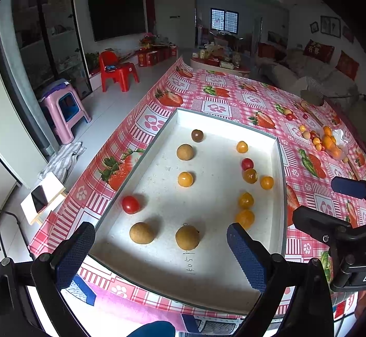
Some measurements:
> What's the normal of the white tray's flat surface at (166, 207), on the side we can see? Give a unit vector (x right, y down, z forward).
[0.07, -0.65, -0.76]
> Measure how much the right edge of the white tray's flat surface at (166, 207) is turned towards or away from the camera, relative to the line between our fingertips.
towards the camera by 3°
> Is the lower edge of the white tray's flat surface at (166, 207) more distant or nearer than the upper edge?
nearer
